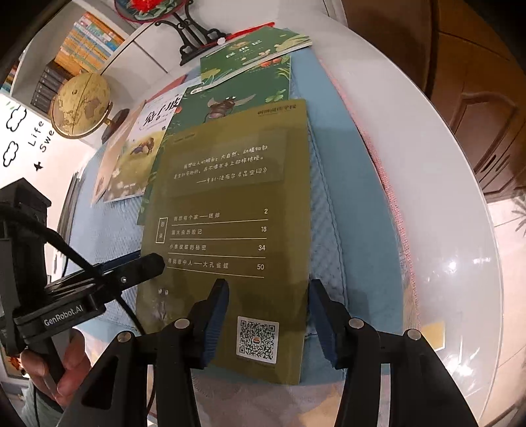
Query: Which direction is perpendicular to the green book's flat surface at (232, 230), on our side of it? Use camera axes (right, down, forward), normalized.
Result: (-0.32, -0.35, -0.88)
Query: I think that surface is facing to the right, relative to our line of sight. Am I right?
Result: No
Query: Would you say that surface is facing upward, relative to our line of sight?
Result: Yes
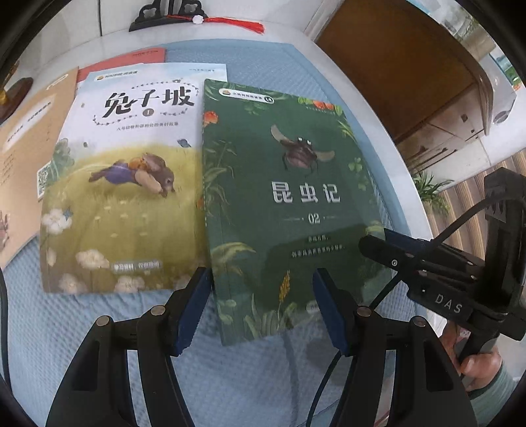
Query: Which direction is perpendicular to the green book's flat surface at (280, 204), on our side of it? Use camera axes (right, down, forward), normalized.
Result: (0.34, -0.28, -0.90)
